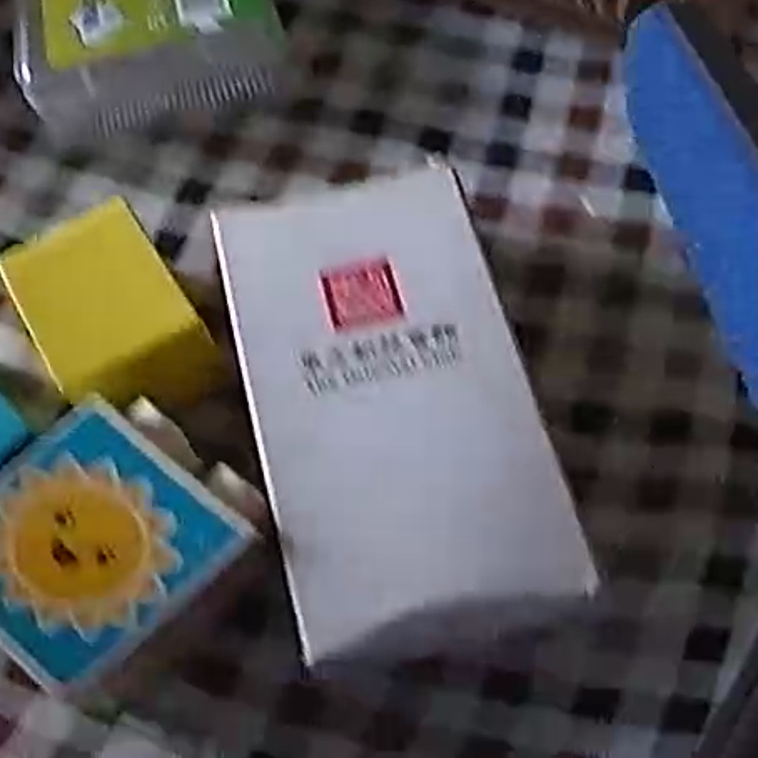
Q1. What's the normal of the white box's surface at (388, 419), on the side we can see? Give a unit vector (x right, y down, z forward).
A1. [-0.02, -0.34, -0.94]

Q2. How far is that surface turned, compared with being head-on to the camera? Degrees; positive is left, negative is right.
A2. 0

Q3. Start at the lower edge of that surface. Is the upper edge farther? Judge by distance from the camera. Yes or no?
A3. yes

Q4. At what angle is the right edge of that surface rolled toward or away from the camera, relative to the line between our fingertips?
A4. 4 degrees toward the camera

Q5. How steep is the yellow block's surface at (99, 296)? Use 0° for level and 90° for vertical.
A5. 0 degrees

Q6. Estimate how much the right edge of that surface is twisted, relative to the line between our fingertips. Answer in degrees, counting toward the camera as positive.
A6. 6

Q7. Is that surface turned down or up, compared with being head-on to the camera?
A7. up

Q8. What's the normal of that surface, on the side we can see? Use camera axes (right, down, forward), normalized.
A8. [-0.05, -0.33, -0.94]

